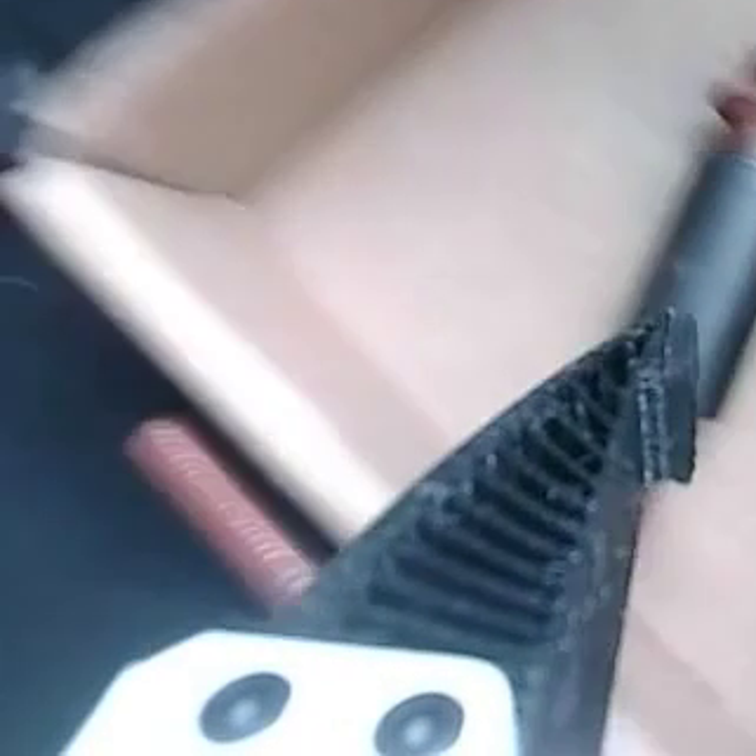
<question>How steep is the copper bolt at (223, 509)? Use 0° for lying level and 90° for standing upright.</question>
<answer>10°</answer>
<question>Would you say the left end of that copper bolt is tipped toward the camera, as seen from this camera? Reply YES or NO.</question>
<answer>NO</answer>
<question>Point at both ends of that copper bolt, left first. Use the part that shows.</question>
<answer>(139, 427) and (305, 589)</answer>
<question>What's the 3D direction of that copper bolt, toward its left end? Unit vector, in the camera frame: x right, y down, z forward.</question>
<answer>x=-0.68, y=-0.63, z=0.37</answer>
